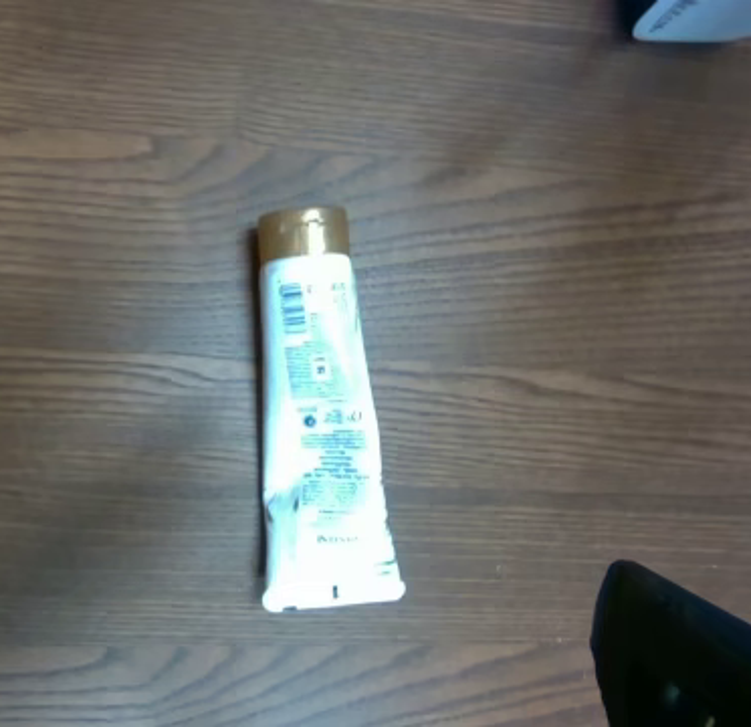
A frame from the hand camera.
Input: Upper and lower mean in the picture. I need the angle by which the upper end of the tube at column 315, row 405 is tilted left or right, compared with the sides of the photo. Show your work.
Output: Ends: upper column 301, row 209; lower column 329, row 608
Result: Left by 4°
